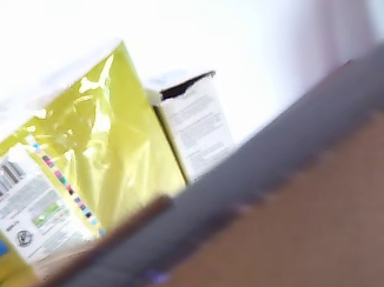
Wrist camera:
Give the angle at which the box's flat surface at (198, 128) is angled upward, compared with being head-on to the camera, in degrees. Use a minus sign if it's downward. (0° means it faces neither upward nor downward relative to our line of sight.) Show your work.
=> Normal (right, down, forward): (0.57, 0.13, -0.81)
Result: -8
